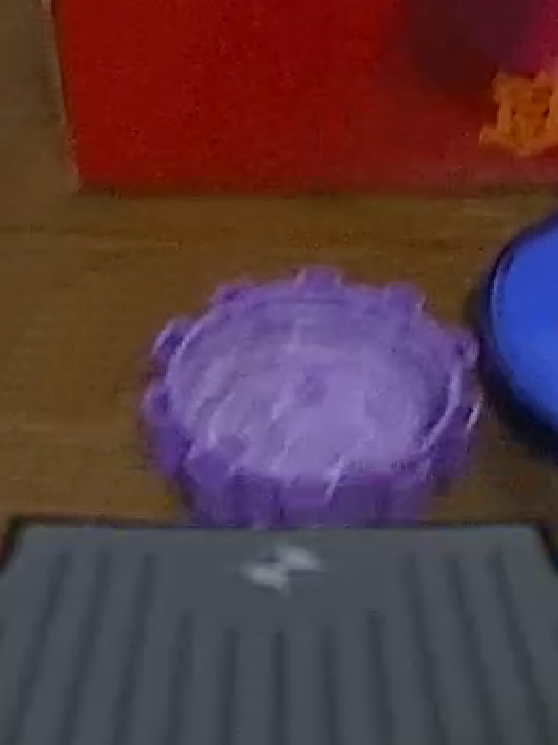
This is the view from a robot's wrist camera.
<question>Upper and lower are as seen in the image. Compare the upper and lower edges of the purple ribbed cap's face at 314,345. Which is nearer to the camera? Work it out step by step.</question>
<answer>Normal (right, down, forward): [0.02, -0.68, -0.74]
Result: lower</answer>
